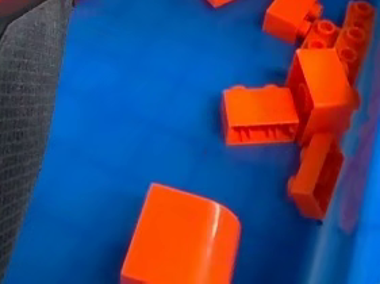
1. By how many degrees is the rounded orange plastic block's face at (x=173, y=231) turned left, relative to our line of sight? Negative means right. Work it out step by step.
Normal (right, down, forward): [0.05, -0.49, -0.87]
Result: -2
